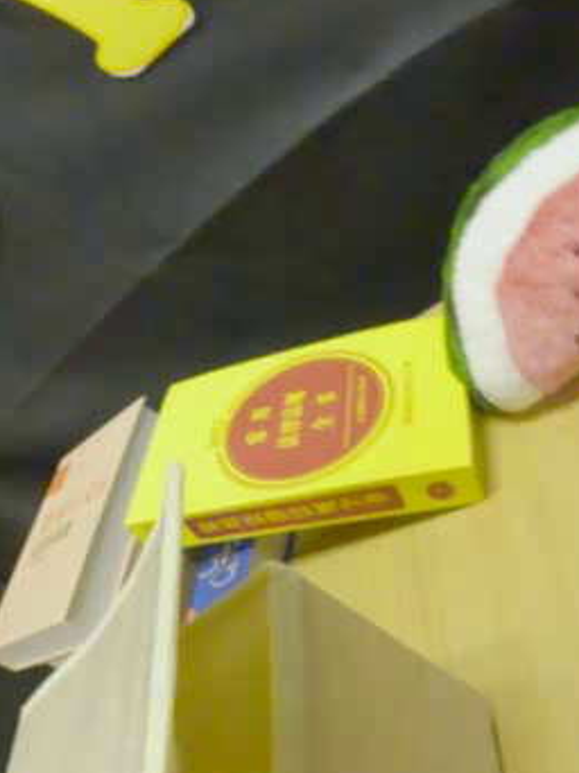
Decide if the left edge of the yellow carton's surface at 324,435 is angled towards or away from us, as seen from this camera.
away
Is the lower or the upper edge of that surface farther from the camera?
upper
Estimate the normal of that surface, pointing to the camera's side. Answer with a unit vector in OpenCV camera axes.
[-0.45, -0.66, -0.60]
